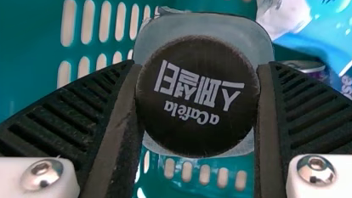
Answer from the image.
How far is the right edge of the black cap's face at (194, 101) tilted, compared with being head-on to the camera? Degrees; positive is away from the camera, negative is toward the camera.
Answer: -4
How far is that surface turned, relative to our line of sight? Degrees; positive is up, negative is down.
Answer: -8
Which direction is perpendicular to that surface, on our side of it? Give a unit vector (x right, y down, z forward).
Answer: (-0.13, 0.14, -0.98)
